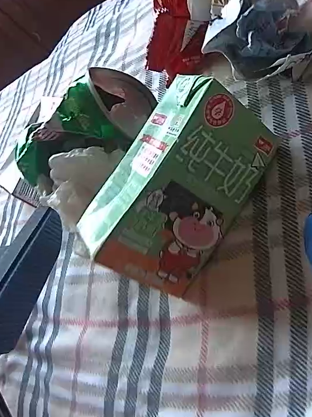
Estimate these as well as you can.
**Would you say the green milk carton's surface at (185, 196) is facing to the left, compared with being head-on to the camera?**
No.

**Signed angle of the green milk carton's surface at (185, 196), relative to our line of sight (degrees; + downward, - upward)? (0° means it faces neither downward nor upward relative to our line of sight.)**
20

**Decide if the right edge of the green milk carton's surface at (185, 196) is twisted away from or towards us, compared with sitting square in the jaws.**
Away.

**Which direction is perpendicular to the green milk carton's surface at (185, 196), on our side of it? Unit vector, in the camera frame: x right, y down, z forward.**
[0.35, 0.34, -0.87]

